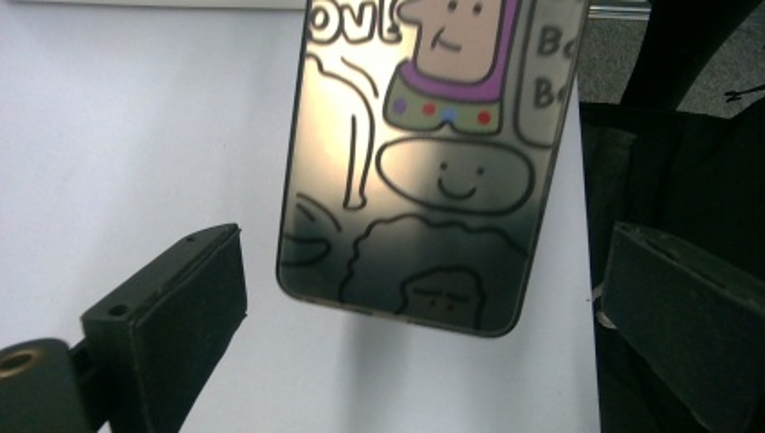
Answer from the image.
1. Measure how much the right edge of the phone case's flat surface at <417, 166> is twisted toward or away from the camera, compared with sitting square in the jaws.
toward by 7 deg
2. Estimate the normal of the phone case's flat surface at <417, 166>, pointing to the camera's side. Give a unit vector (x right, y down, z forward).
(-0.13, 0.14, -0.98)
